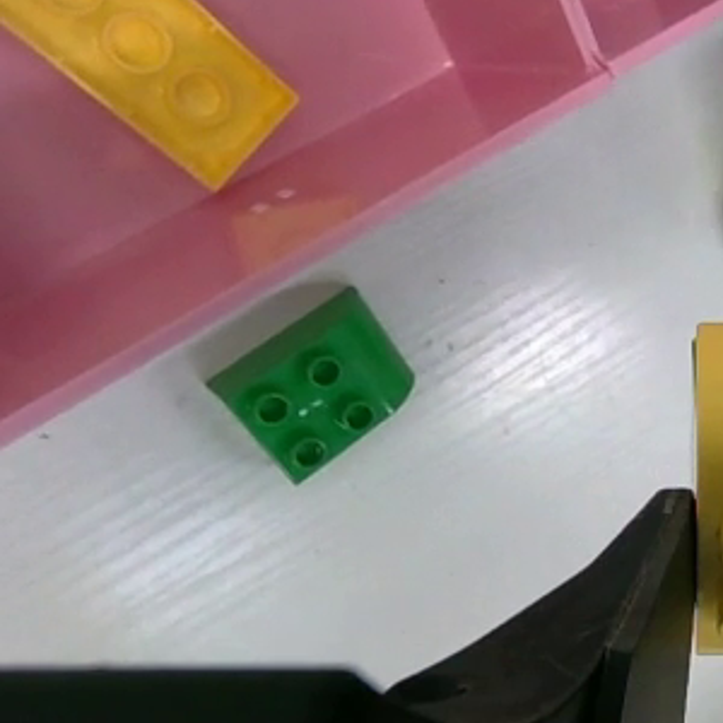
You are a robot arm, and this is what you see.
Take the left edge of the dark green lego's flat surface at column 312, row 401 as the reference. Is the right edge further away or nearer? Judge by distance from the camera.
further away
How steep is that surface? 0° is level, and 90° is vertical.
4°
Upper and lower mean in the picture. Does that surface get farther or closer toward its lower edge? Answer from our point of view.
farther
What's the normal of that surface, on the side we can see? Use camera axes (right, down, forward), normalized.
x=0.31, y=0.18, z=-0.93
